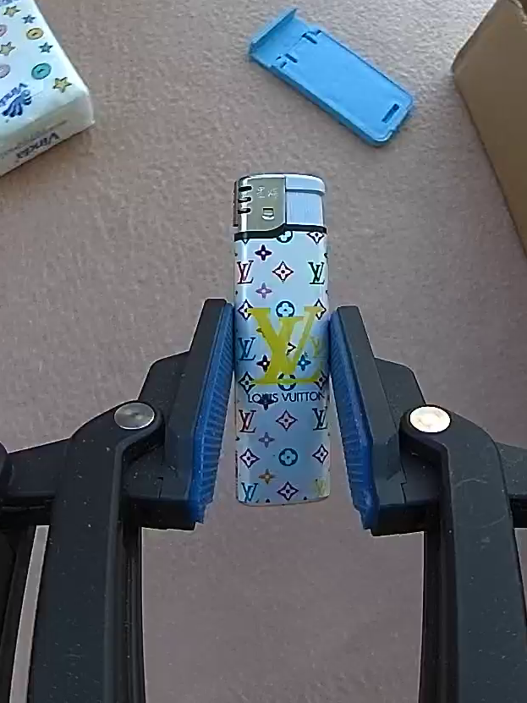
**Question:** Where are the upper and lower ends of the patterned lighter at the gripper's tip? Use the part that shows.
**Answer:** (280, 174) and (285, 505)

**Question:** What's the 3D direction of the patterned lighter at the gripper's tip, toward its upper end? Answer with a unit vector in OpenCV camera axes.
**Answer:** (-0.01, -1.00, -0.03)

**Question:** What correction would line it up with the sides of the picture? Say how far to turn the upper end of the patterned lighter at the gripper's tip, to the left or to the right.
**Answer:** Turn it to the right by 1°

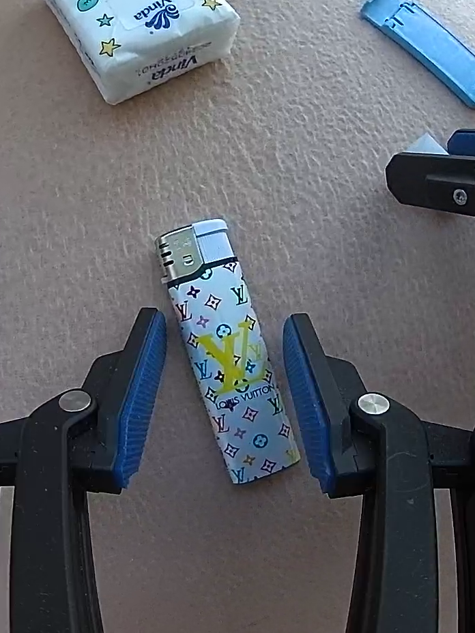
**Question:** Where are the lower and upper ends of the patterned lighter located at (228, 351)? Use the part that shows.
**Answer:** (267, 476) and (191, 224)

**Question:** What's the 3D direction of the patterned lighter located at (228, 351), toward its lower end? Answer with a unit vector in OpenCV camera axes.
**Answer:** (0.28, 0.96, -0.01)

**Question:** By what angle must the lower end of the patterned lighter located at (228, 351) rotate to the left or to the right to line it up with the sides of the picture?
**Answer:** Turn it to the left by 17°

